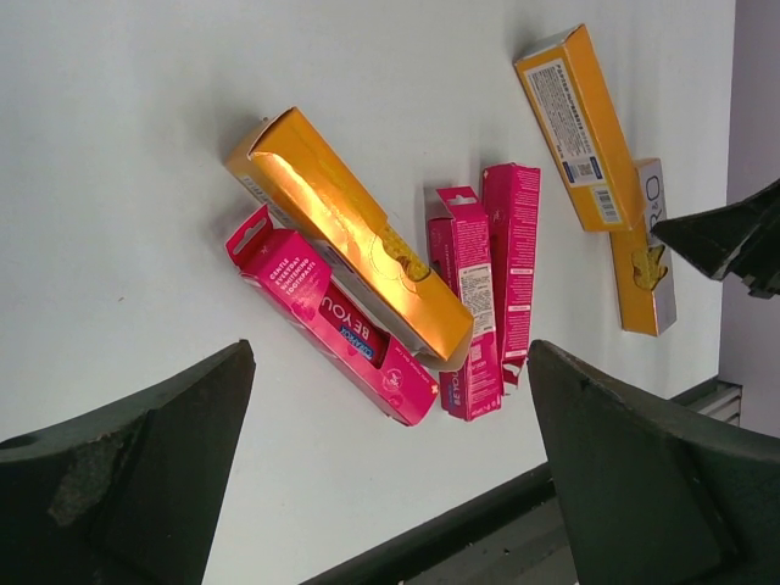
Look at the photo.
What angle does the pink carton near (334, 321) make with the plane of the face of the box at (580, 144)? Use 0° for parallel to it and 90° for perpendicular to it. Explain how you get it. Ends: lower (425, 414); upper (240, 225)
Axis, upper to lower (right, down, forward): (0.57, 0.67, 0.47)
Other normal: (-0.58, 0.68, -0.45)
Result: 5°.
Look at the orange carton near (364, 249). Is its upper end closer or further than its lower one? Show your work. Ends: upper (256, 128); lower (465, 362)
Axis, lower to upper (right, down, forward): (-0.59, -0.65, -0.48)
Result: Closer.
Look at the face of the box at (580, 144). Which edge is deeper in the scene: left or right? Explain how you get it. Normal (right, down, forward): (-0.58, 0.68, -0.45)
Result: Left.
